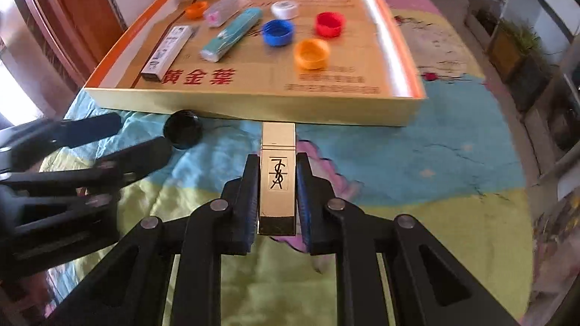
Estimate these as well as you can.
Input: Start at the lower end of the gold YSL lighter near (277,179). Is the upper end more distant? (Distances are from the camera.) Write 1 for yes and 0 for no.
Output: 1
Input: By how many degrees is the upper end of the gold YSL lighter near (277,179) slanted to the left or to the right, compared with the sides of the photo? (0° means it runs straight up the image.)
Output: 0°.
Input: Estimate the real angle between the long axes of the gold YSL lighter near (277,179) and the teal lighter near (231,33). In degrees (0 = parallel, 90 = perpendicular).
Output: 30°.
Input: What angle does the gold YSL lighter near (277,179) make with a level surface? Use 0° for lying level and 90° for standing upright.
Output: 10°.
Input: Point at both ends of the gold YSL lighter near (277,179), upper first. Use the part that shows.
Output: (277,122) and (277,235)
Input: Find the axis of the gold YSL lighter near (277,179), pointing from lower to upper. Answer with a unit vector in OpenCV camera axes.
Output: x=-0.02, y=-0.97, z=0.24
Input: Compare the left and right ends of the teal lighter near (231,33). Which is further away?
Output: Right.
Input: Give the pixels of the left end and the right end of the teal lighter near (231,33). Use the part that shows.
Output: (205,60) and (259,8)
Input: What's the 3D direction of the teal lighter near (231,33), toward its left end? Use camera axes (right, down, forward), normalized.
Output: x=-0.47, y=0.83, z=-0.29
